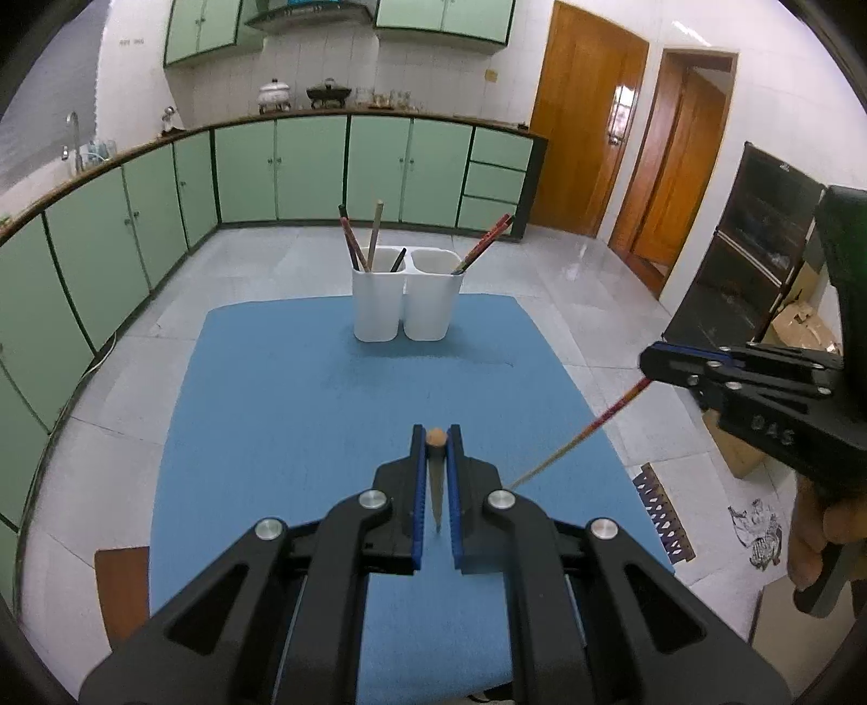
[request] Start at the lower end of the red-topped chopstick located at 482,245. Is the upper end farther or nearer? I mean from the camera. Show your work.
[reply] Ends: upper 511,215; lower 454,275
Axis, lower to upper (right, down, forward): x=0.59, y=-0.55, z=-0.59
Result: nearer
